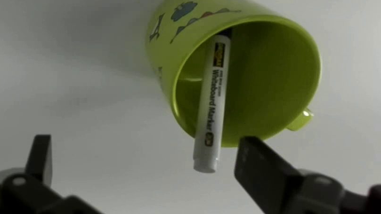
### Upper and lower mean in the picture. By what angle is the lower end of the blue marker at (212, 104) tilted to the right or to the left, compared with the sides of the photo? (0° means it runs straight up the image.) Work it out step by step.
Ends: lower (203, 172); upper (220, 35)
Result: 7° left

